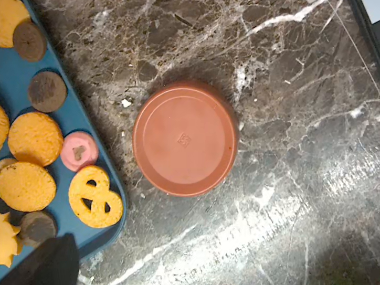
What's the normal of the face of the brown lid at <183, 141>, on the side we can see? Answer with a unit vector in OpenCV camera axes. x=-0.20, y=0.23, z=-0.95
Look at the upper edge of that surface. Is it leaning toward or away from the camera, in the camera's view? Toward
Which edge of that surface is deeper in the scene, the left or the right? Left
